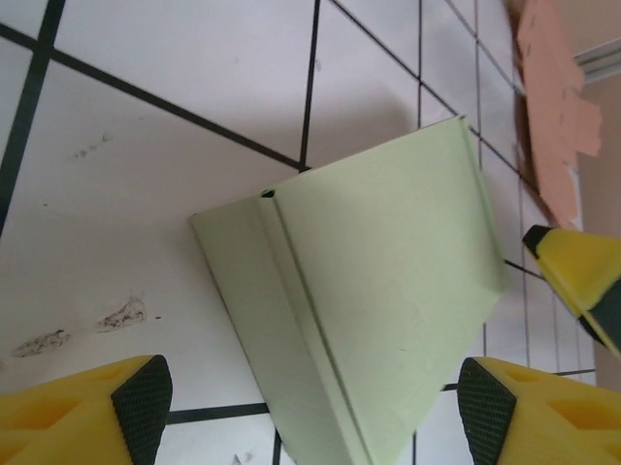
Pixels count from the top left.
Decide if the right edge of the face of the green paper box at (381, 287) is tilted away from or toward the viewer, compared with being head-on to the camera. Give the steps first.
Normal (right, down, forward): x=0.69, y=-0.12, z=-0.71
Result: away
